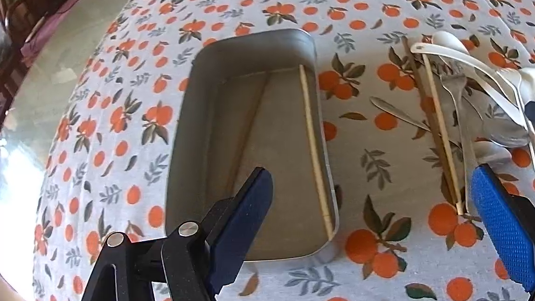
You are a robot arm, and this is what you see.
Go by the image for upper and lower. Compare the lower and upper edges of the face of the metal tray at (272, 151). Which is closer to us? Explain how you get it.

Normal (right, down, forward): [-0.27, -0.47, -0.84]
Result: the lower edge

